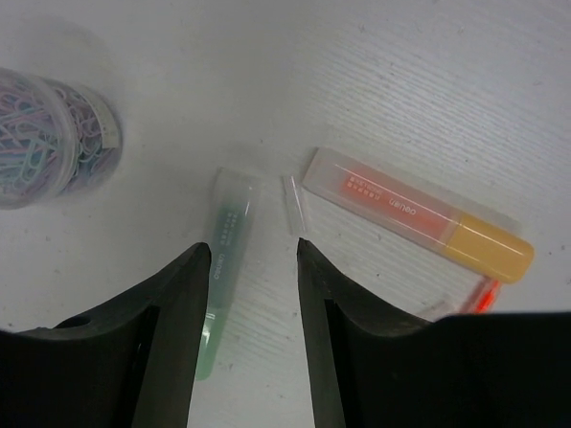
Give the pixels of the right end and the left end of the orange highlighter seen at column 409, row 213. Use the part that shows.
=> column 526, row 270 and column 311, row 165
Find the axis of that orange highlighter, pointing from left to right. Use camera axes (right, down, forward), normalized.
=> x=0.90, y=0.44, z=0.00
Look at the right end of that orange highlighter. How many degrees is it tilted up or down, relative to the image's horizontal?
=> down by 26 degrees
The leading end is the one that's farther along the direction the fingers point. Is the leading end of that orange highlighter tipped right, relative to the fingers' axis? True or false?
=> false
